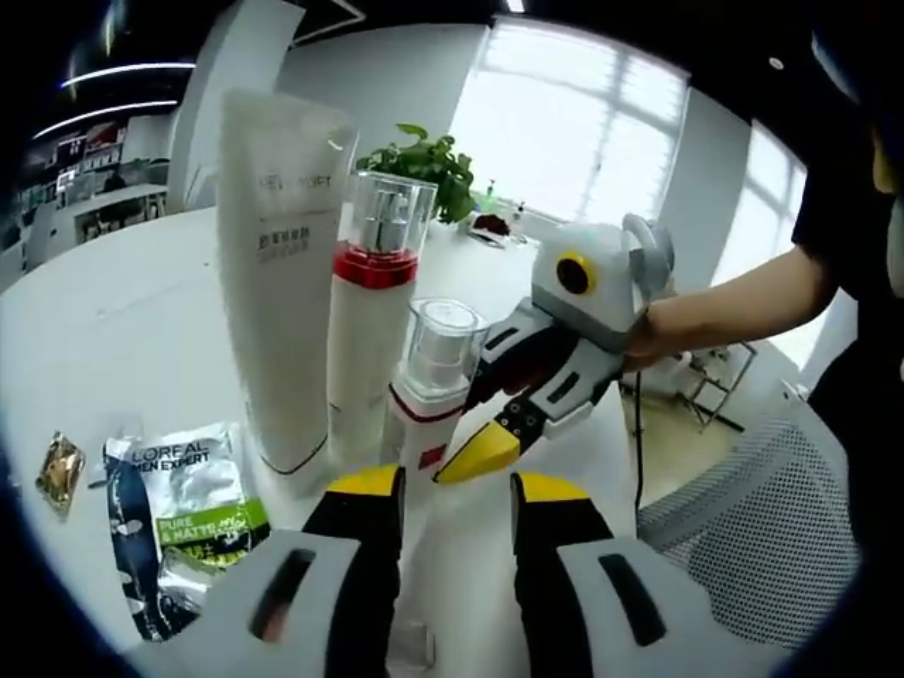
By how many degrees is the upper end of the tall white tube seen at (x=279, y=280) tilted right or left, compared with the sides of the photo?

1 degree right.

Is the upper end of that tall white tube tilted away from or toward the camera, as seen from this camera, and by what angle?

29 degrees toward the camera.

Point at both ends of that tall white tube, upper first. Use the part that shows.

(x=306, y=91) and (x=301, y=472)

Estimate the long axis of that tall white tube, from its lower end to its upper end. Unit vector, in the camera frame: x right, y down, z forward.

(0.21, -0.87, -0.45)

